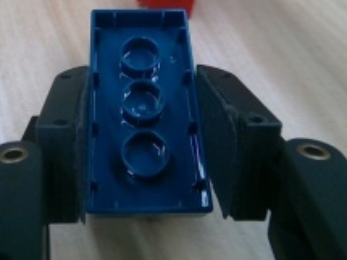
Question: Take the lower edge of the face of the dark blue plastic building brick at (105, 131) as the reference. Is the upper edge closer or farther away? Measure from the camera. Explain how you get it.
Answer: Normal (right, down, forward): (0.13, -0.34, -0.93)
Result: farther away

